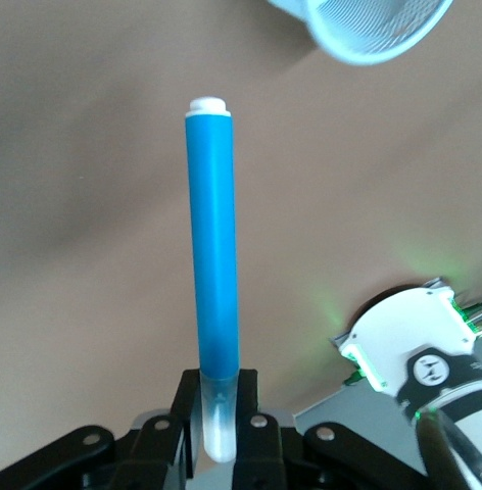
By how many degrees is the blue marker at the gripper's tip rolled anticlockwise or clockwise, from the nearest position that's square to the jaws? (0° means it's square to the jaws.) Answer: anticlockwise by 1 degree
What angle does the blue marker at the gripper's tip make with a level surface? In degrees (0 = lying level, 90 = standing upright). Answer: 27 degrees
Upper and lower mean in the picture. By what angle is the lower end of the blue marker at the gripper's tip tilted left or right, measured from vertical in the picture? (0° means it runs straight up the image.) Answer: right by 3 degrees
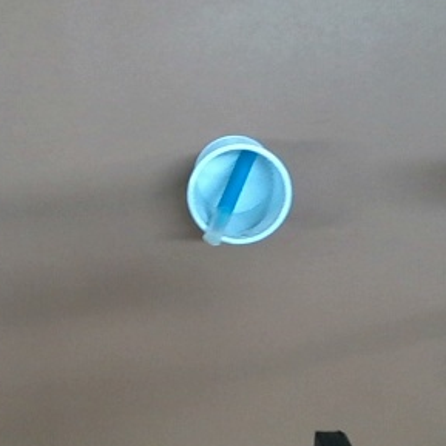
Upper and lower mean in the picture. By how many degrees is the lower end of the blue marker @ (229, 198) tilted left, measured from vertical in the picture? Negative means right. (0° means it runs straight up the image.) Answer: 23
